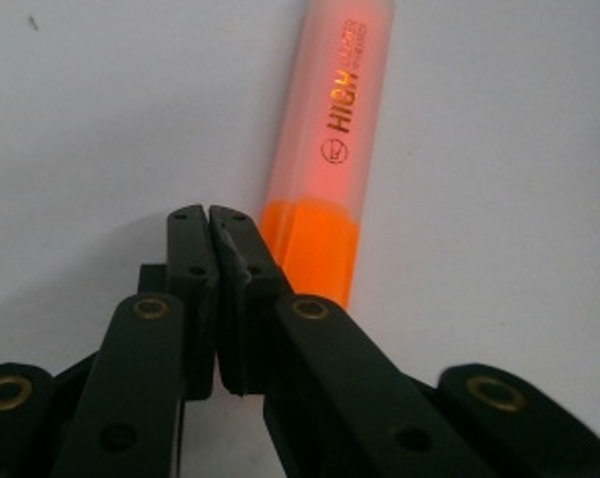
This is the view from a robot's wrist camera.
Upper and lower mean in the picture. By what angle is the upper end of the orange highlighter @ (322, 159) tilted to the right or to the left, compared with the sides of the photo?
Right by 11 degrees.
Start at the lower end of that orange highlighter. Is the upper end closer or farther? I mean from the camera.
Farther.
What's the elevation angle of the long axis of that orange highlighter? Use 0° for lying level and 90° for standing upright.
1 degree.
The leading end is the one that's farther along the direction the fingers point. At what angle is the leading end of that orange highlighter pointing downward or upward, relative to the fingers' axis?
Up by 55 degrees.
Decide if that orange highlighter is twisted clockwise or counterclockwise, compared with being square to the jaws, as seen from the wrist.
CW.
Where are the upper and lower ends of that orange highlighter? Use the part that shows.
(353, 0) and (295, 297)
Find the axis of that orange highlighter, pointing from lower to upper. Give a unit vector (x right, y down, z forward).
(0.18, -0.92, 0.35)
